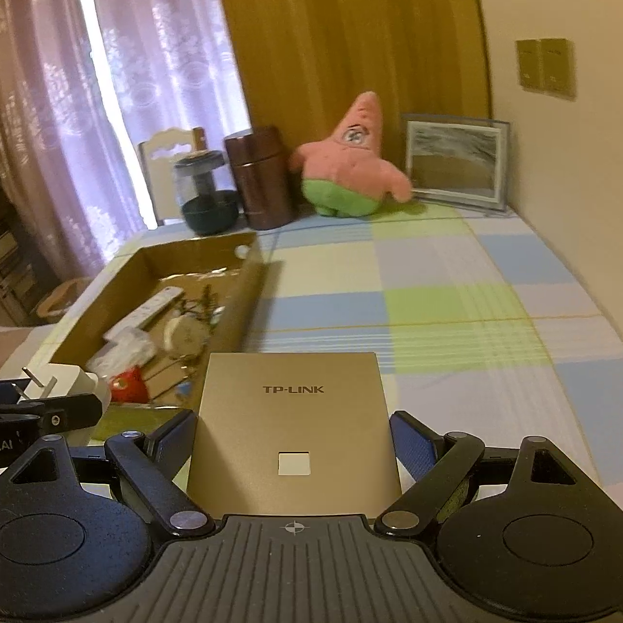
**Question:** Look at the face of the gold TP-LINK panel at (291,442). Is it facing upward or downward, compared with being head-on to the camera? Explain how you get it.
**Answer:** Normal (right, down, forward): [0.04, -0.74, -0.67]
Result: Upward

